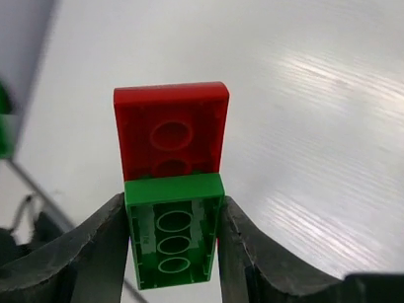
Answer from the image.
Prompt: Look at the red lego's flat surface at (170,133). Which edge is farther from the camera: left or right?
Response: The right edge

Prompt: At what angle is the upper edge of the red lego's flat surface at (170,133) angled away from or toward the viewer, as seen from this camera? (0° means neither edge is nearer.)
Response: 37 degrees toward the viewer

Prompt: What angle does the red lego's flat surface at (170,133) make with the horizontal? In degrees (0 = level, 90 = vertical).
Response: 68 degrees

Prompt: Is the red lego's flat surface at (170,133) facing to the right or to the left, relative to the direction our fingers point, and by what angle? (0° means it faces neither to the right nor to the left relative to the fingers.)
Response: 11 degrees to the right

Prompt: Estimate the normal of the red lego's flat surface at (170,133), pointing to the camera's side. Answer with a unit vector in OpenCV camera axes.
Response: (0.21, 0.63, -0.74)

